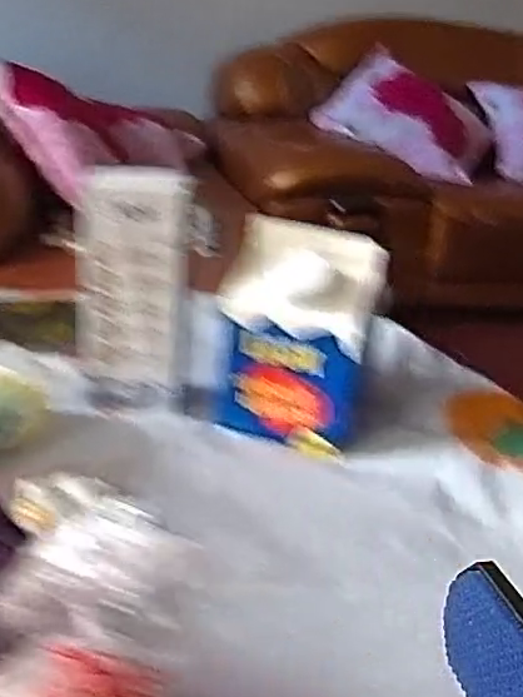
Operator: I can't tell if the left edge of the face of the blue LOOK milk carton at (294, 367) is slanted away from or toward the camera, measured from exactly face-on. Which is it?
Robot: away from the camera
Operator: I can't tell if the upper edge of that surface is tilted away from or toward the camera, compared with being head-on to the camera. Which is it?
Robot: toward the camera
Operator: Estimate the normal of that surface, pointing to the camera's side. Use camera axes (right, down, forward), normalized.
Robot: [-0.33, 0.33, -0.88]
